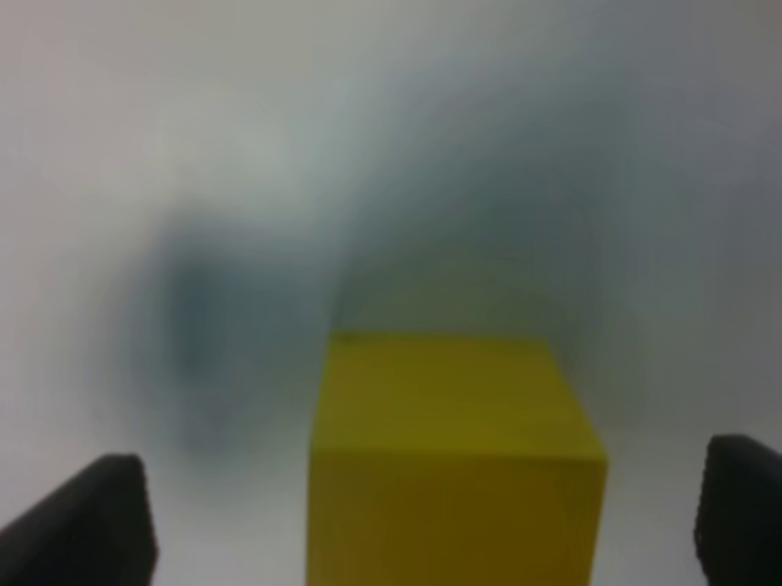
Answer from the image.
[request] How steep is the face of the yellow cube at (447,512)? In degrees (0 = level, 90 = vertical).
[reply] 2°.
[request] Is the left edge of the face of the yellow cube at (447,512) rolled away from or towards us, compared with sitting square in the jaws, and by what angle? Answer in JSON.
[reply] {"direction": "towards", "degrees": 2}
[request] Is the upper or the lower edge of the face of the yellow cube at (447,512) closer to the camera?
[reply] Upper.
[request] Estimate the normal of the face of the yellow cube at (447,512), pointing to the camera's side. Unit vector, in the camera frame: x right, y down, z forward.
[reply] (0.06, 0.25, -0.97)
